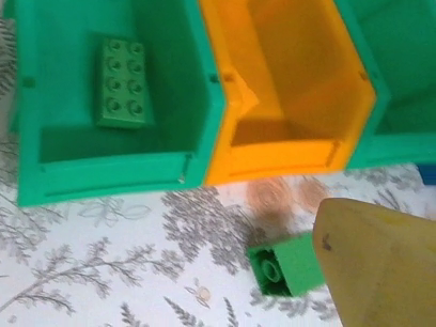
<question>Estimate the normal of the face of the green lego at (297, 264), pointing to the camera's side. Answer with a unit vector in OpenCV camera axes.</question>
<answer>x=0.50, y=-0.26, z=-0.82</answer>
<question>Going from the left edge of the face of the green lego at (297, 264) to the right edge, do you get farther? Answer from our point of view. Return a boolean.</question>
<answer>true</answer>
